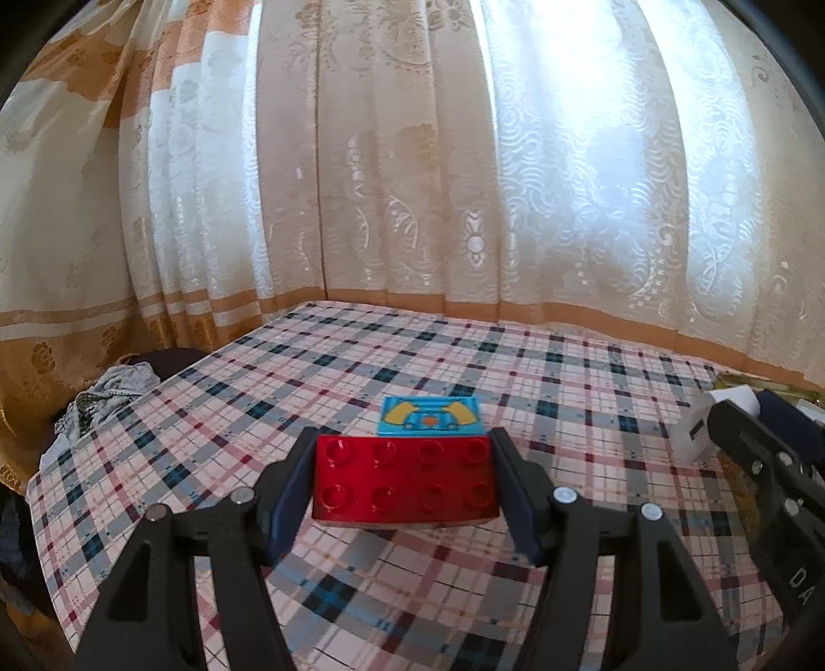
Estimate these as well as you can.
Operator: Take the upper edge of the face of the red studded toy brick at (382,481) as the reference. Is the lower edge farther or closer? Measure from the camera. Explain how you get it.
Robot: Normal (right, down, forward): [0.00, -0.62, -0.78]
Result: closer
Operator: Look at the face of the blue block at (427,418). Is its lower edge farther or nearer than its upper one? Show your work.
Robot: Normal (right, down, forward): [-0.03, -0.92, -0.40]
Result: nearer
